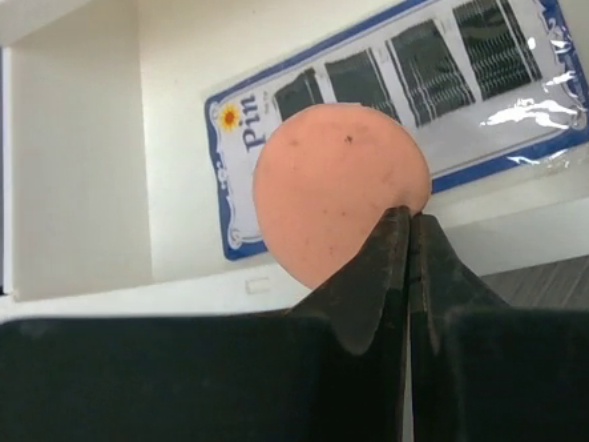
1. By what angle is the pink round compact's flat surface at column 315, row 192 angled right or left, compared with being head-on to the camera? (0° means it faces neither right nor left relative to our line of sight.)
25° left
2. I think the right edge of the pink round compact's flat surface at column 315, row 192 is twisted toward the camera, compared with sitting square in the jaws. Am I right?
yes
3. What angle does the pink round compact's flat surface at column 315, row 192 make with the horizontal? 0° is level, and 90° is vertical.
11°
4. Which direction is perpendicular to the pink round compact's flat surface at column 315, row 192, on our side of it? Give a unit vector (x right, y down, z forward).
(-0.45, 0.03, -0.89)
